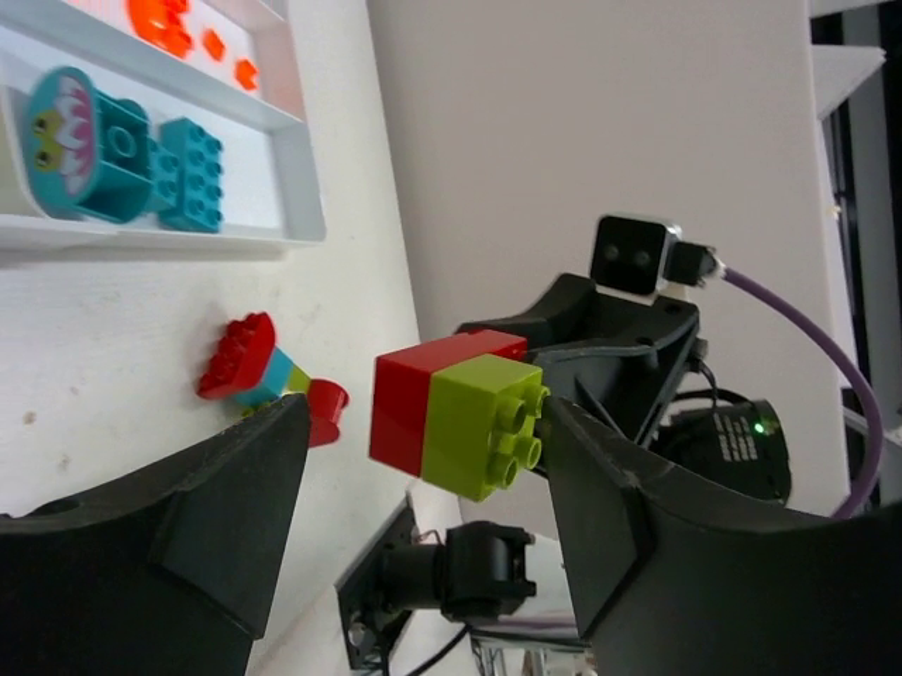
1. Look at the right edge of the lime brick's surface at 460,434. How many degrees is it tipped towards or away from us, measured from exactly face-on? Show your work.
Normal (right, down, forward): (-0.42, 0.15, -0.89)
Result: 25° towards us
